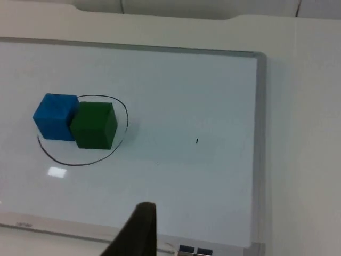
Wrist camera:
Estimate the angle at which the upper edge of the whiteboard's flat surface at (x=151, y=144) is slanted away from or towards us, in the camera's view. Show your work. Normal (right, down, forward): [-0.06, -0.67, -0.74]
Result: Away by 39°
